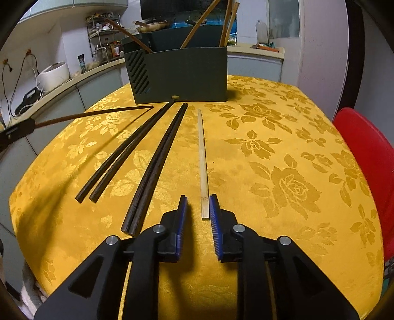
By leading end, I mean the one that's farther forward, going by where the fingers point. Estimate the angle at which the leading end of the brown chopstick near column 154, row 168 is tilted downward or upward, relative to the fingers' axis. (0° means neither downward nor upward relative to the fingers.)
upward by 31°

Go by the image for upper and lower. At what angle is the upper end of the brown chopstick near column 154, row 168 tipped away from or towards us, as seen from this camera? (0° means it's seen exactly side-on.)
away from us by 49°

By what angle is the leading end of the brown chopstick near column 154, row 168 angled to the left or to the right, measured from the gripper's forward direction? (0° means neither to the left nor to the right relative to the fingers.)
to the right by 10°

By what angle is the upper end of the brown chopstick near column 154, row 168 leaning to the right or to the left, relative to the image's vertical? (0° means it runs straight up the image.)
to the right by 24°

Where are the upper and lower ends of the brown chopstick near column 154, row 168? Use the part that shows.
column 186, row 103 and column 128, row 234

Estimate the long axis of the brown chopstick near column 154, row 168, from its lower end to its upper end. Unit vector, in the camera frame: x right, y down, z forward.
(0.14, -0.69, 0.71)

